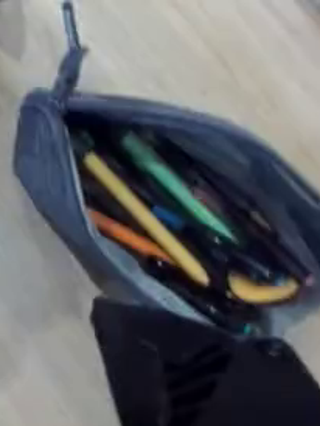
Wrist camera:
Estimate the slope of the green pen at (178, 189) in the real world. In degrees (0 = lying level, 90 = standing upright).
4 degrees
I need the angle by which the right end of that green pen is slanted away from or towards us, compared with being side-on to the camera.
towards us by 2 degrees
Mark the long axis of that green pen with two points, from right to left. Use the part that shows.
(234, 243) and (124, 136)
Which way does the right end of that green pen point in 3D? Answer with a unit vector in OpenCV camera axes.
x=0.69, y=0.72, z=-0.02
